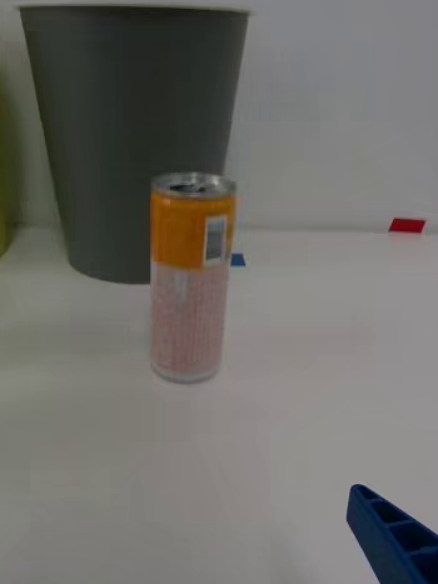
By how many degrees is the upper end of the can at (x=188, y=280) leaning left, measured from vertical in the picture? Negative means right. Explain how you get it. Ends: upper (x=197, y=172); lower (x=180, y=382)
Result: -5
